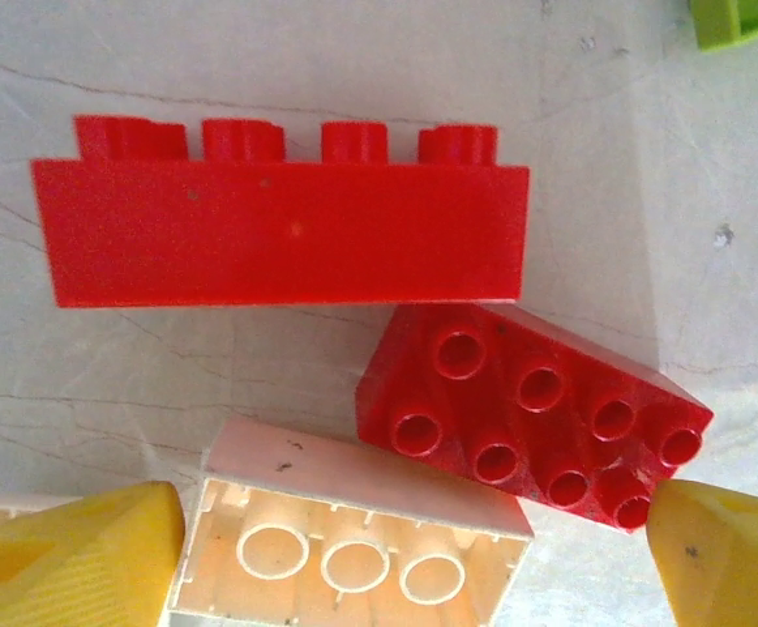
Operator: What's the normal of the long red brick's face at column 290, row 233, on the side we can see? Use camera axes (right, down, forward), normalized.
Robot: (0.09, 0.29, -0.95)
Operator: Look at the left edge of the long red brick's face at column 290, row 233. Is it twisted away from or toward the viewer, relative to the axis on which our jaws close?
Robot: Toward
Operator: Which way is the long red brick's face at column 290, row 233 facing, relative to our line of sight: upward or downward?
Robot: Down
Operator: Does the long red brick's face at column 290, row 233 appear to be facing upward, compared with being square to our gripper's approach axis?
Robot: Yes
